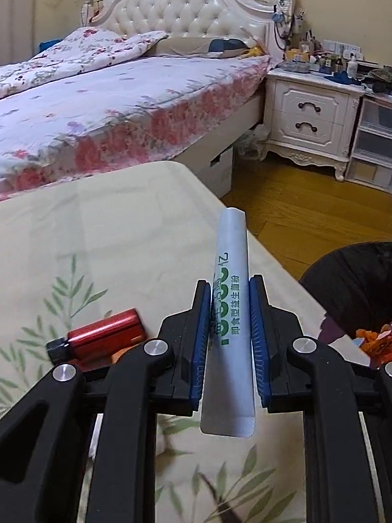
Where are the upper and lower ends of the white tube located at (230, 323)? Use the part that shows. (231, 208) and (229, 437)
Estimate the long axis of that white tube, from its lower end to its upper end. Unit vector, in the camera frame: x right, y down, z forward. [0.08, -0.84, 0.54]
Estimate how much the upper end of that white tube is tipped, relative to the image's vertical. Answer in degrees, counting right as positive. 1
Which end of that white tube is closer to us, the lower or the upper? Lower
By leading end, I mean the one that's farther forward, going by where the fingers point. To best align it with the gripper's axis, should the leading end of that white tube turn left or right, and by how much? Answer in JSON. {"turn": "left", "degrees": 1}
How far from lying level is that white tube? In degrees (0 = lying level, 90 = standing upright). 11°
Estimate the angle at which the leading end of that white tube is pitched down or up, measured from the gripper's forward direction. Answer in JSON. {"direction": "up", "degrees": 33}
